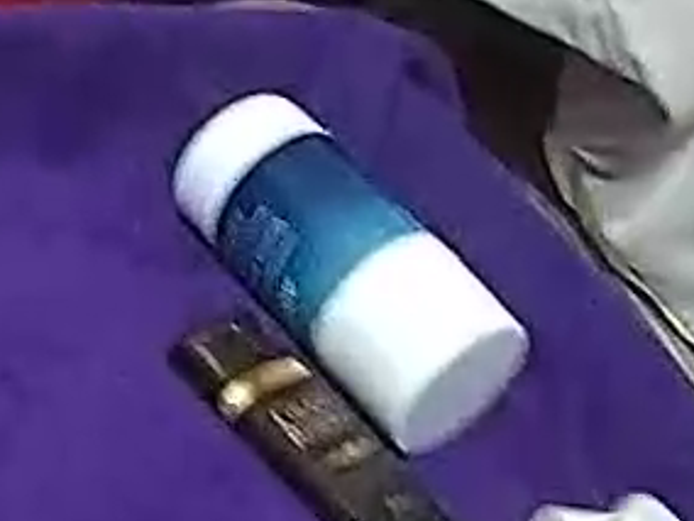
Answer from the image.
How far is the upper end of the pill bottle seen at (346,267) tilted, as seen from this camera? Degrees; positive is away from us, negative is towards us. 25
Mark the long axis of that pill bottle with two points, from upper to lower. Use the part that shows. (206,121) and (481,418)
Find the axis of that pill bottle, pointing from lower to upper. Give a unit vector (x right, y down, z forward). [-0.62, -0.66, 0.43]
